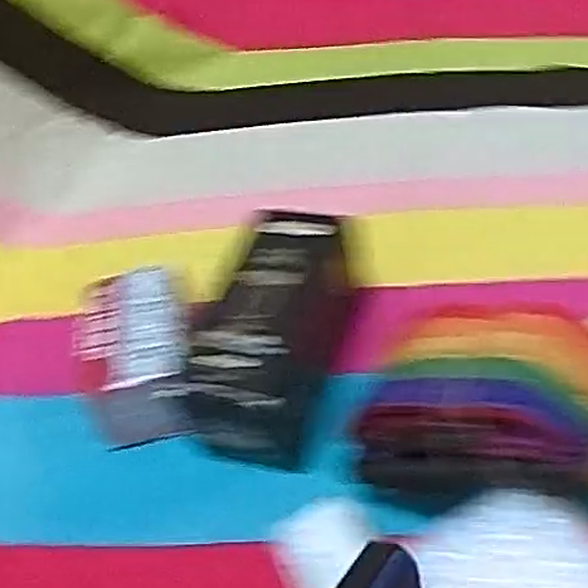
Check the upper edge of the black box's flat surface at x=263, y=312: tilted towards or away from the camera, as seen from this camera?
away
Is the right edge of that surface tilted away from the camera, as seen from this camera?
no
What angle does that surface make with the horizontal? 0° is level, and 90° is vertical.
1 deg
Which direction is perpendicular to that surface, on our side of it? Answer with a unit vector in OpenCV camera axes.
(-0.20, -0.69, -0.69)
